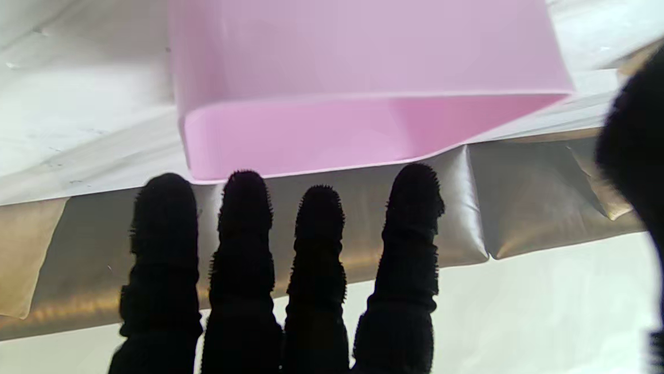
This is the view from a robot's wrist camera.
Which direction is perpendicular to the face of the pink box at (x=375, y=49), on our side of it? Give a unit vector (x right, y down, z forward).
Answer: [0.38, -0.19, -0.90]
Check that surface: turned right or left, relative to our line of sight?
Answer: right
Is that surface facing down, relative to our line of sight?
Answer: no
